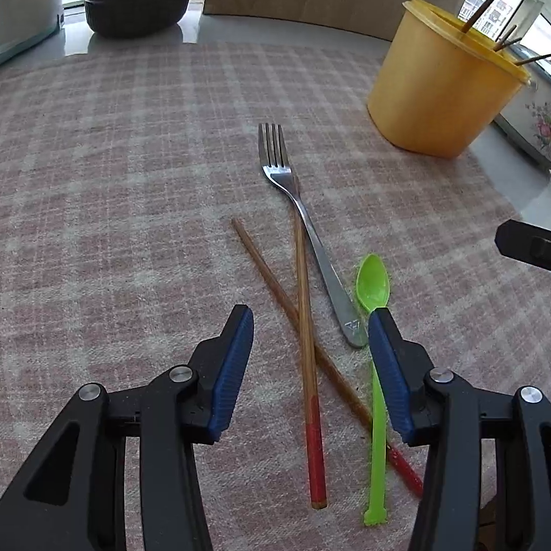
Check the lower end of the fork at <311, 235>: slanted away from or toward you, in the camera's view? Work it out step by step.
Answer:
Ends: lower <363, 346>; upper <258, 124>
Axis, upper to lower (right, down, forward): [0.35, 0.88, -0.34]
Result: Toward.
